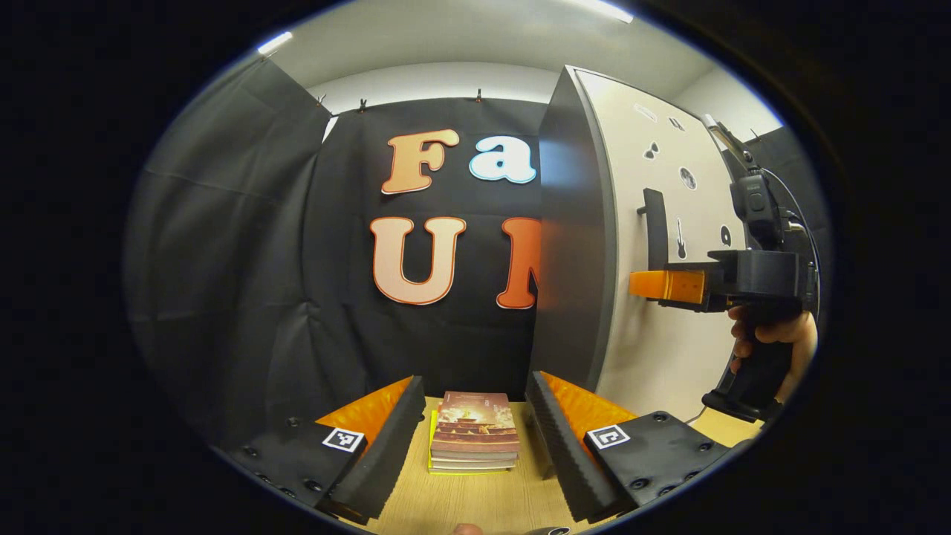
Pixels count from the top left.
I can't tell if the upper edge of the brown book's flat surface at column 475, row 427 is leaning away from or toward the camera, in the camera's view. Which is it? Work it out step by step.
Normal (right, down, forward): [0.05, -1.00, 0.00]
Result: Away from the camera
